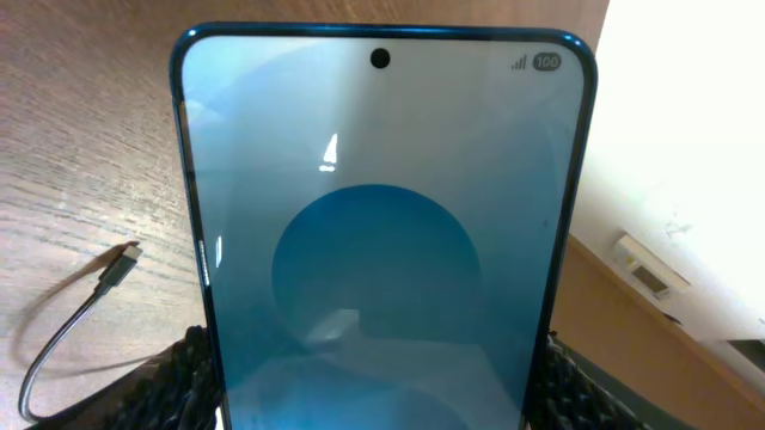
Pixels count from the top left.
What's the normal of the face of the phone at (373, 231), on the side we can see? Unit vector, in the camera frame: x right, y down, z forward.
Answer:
x=-0.01, y=0.33, z=-0.94
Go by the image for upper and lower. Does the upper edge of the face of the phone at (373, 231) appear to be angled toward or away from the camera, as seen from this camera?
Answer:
toward
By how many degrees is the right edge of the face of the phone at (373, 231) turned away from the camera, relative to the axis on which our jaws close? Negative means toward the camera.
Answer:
0
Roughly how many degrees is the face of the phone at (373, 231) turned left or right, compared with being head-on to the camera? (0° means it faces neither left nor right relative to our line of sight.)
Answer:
2° left
